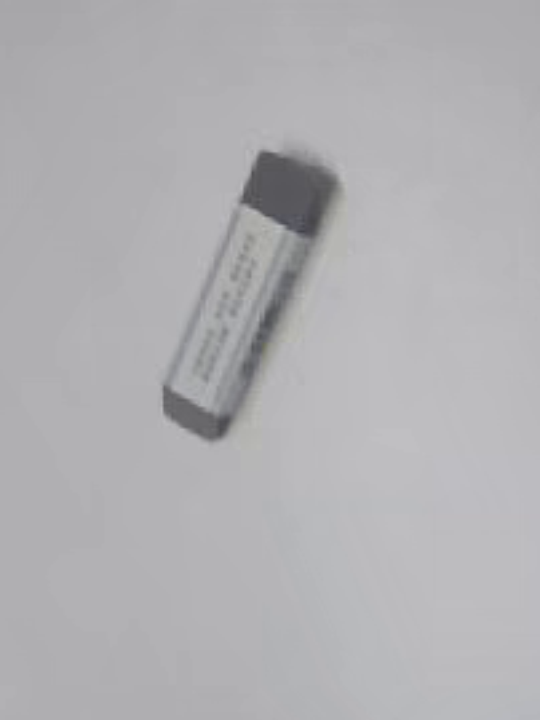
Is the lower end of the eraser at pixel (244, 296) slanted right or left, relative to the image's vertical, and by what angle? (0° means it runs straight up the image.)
23 degrees left

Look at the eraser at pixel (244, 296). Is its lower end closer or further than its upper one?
further

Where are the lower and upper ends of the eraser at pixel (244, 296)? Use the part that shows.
(187, 430) and (302, 158)

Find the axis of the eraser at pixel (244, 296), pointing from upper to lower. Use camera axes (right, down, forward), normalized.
x=-0.40, y=0.89, z=0.21

